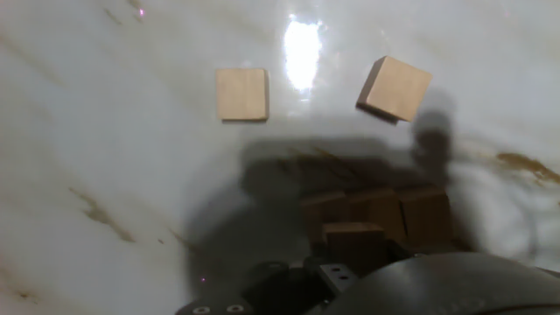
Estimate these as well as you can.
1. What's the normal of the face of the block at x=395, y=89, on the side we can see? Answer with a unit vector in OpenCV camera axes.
[-0.05, 0.14, -0.99]
